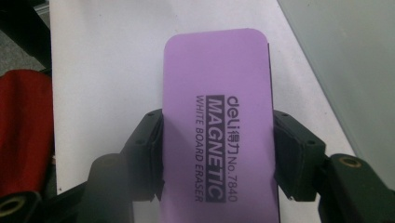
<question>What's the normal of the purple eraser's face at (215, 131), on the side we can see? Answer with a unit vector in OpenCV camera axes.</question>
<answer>(-0.18, -0.20, -0.96)</answer>
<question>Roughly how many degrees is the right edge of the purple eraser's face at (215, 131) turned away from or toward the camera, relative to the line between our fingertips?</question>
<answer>Toward by 11 degrees.</answer>
